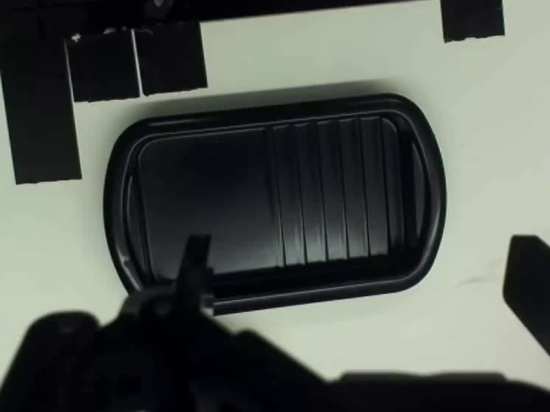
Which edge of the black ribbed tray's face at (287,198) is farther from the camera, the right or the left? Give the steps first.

Normal (right, down, forward): (0.12, 0.16, -0.98)
Result: right

